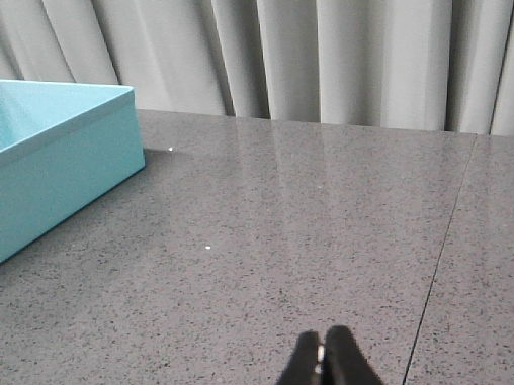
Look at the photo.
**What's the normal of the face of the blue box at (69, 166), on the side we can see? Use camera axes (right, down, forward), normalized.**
(0.90, 0.18, -0.40)

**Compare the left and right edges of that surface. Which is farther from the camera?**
right

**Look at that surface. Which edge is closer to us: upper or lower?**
upper

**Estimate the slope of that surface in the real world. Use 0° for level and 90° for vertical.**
85°

